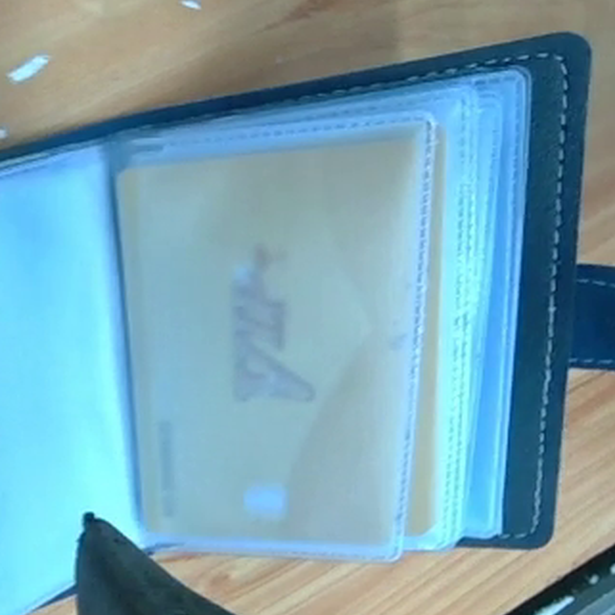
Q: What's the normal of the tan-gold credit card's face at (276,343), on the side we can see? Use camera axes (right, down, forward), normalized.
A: (-0.01, 0.28, -0.96)
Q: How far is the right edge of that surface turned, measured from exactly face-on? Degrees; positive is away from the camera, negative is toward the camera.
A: -3
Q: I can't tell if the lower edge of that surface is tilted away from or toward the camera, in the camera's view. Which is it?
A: away from the camera
